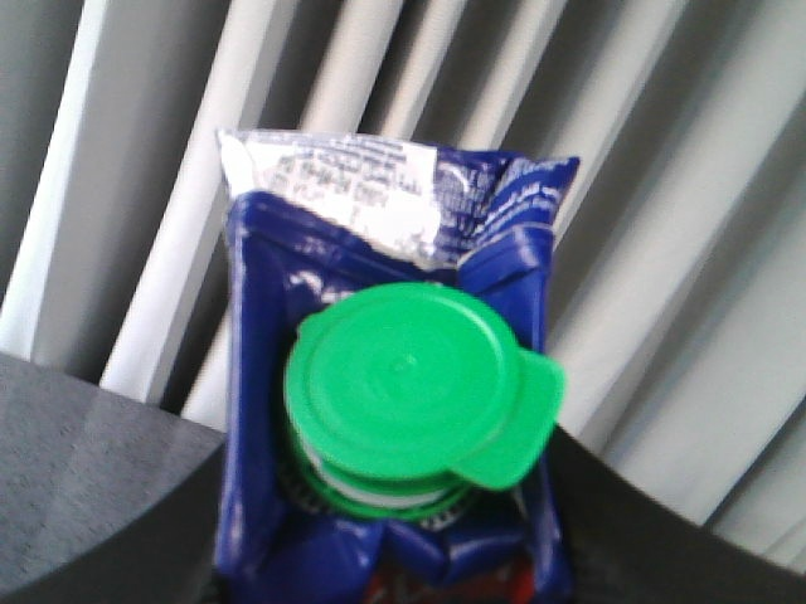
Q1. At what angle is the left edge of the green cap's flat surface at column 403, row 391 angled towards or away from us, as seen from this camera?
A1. Away by 4 degrees.

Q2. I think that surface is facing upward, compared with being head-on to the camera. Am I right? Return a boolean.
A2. True

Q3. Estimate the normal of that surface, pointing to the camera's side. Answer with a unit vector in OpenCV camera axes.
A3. (-0.07, -0.51, -0.85)

